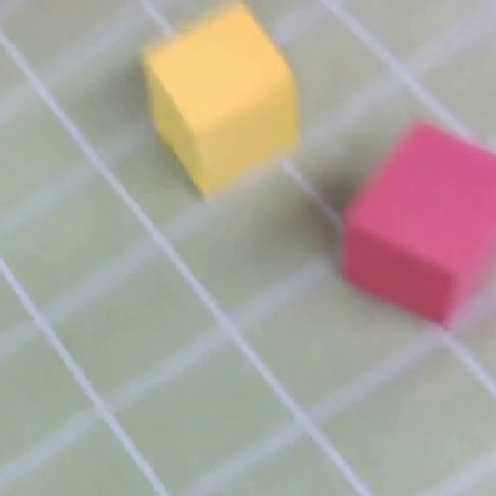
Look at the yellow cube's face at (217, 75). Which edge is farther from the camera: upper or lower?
the upper edge

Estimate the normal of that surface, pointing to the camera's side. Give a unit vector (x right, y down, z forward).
x=-0.08, y=-0.48, z=-0.88

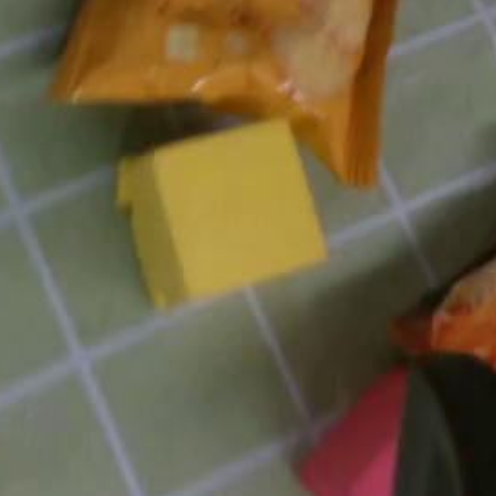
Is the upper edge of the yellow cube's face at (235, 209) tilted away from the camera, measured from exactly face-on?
yes

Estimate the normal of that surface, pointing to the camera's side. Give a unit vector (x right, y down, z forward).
x=0.34, y=-0.16, z=-0.93

